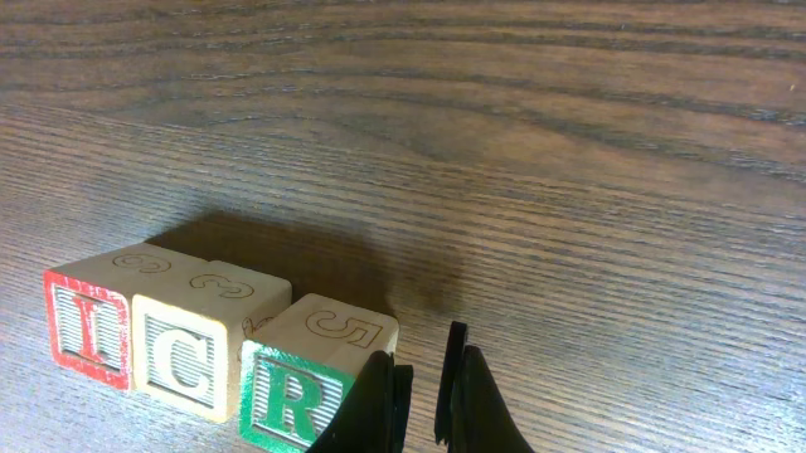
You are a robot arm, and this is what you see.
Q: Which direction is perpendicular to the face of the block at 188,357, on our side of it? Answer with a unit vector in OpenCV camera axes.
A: (-0.27, 0.22, -0.94)
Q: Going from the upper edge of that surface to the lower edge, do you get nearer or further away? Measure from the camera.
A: Further away.
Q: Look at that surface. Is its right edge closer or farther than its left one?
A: Closer.
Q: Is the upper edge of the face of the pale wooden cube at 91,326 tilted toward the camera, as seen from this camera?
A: Yes.
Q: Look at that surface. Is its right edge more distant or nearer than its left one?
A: Nearer.
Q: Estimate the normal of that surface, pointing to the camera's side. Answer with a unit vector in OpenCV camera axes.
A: (-0.27, 0.22, -0.94)
